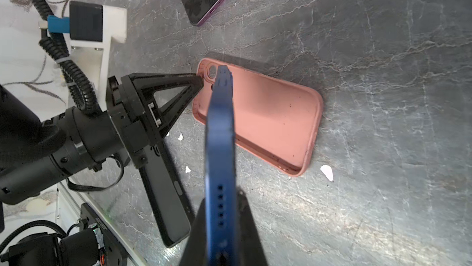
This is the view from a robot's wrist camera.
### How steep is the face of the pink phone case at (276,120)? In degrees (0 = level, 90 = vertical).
1 degree

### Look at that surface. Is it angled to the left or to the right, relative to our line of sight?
to the left

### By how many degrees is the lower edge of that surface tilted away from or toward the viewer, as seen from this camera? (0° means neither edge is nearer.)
6 degrees away from the viewer

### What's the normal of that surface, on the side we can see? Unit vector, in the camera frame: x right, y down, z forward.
(-0.60, 0.13, -0.79)

